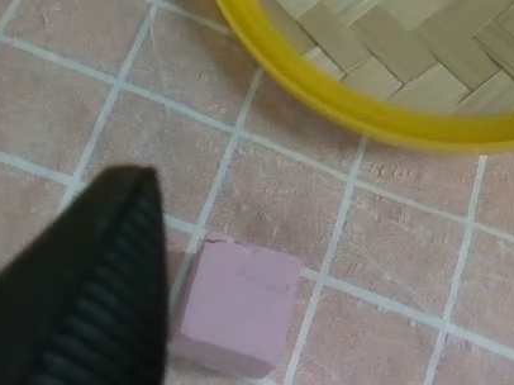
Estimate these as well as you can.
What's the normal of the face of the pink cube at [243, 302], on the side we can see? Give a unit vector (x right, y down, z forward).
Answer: [0.17, -0.28, -0.94]
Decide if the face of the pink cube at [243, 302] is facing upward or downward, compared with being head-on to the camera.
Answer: upward
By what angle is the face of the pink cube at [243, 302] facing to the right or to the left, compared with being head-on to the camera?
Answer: 9° to the right
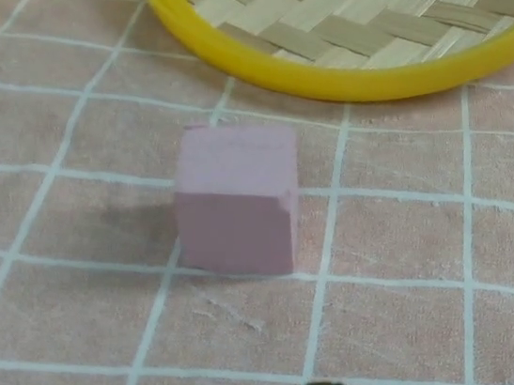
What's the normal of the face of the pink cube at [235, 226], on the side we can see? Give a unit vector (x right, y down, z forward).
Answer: [-0.13, 0.67, -0.73]
